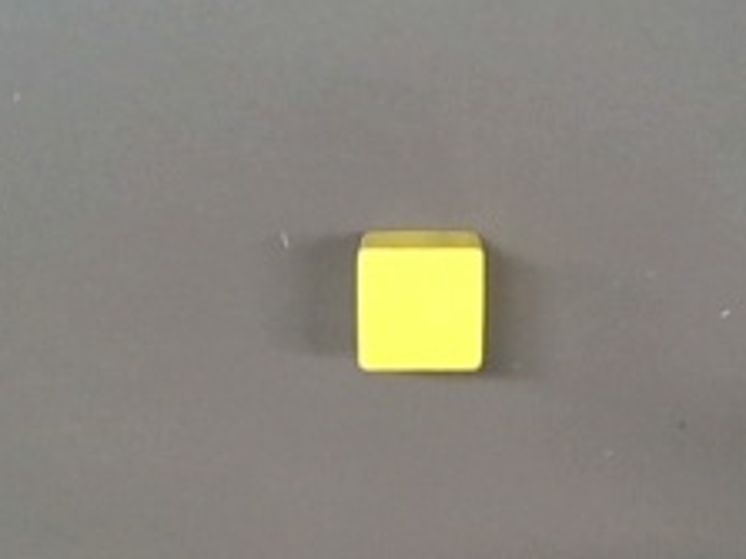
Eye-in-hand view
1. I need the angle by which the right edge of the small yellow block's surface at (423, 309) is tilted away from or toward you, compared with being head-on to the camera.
toward by 1°
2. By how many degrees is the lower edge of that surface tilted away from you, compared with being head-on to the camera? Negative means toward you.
12
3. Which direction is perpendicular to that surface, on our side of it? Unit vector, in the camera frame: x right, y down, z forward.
x=-0.06, y=0.18, z=-0.98
